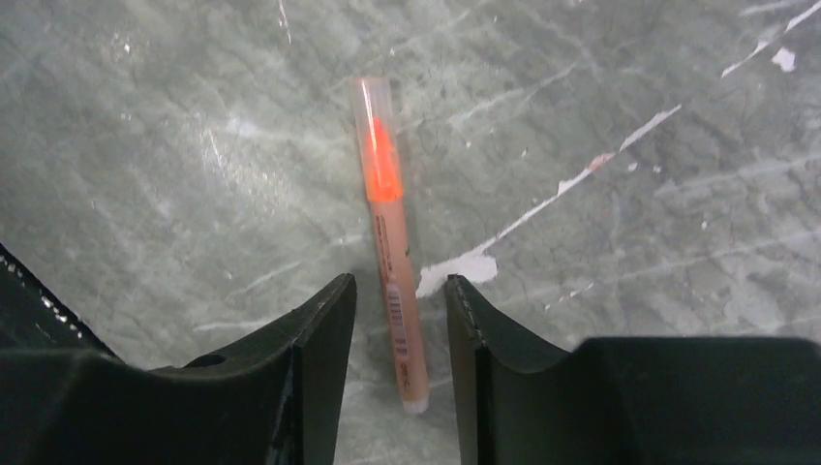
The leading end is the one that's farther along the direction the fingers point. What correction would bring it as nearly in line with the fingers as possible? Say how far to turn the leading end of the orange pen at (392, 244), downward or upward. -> turn it downward by 53 deg
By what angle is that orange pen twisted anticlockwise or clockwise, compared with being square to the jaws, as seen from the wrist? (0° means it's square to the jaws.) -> anticlockwise by 9 deg
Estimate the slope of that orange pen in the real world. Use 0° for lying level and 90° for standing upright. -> 0 deg
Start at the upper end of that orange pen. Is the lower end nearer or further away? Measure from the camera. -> further away
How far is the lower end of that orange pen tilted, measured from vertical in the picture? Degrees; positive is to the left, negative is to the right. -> -8
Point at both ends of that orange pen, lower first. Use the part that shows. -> (417, 413) and (367, 77)
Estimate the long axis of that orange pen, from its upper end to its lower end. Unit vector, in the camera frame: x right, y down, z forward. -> (0.13, 0.96, 0.23)
